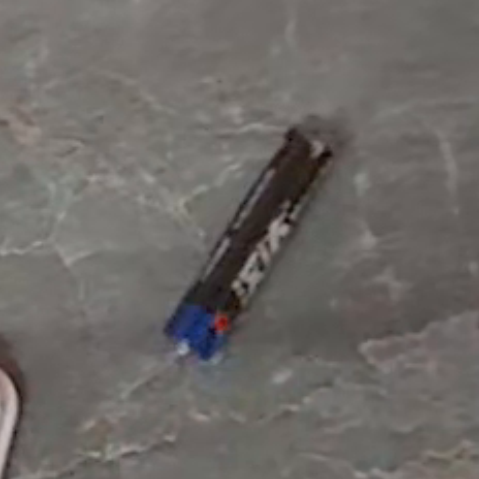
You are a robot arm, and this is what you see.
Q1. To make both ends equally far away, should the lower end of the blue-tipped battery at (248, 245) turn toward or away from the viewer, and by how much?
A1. Turn it away from the viewer by 10°.

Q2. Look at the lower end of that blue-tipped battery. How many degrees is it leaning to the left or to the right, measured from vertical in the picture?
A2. Left by 31°.

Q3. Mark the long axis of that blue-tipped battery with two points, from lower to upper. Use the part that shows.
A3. (184, 354) and (315, 132)

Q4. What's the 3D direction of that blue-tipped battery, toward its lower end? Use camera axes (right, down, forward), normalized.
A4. [-0.51, 0.84, -0.17]

